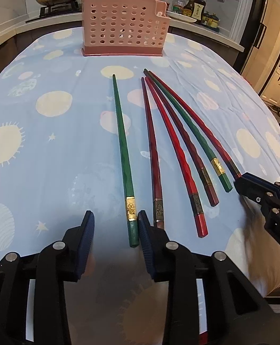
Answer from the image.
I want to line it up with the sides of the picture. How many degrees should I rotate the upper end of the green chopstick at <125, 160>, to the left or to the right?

turn it to the right by 7°

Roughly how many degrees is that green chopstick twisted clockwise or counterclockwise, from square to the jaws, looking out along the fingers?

counterclockwise by 6°

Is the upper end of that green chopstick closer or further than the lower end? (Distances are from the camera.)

further

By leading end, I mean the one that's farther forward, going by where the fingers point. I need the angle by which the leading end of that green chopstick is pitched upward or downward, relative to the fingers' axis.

upward by 46°

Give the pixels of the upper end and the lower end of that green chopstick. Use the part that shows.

<113, 74> and <134, 247>

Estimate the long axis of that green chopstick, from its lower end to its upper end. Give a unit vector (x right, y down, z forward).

(-0.14, -0.88, 0.46)

